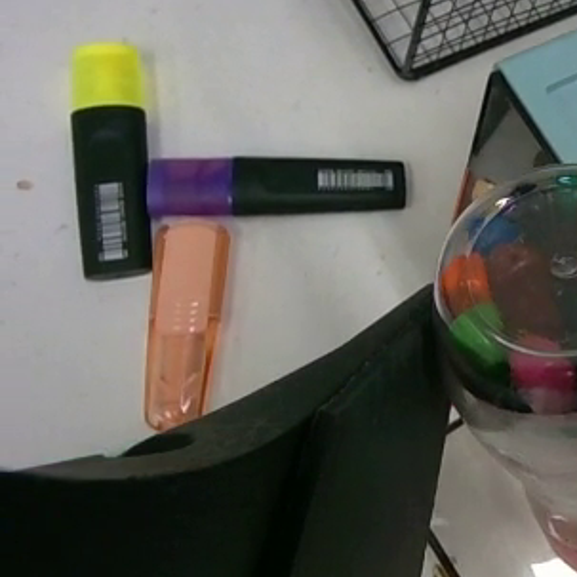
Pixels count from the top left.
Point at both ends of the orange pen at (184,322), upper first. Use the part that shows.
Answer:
(195,220) and (172,428)
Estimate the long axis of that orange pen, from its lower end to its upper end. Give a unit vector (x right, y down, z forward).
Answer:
[0.04, -0.97, 0.24]
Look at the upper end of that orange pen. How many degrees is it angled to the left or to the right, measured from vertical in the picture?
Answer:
to the right by 6 deg
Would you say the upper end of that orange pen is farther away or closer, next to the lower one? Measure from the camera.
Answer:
farther away
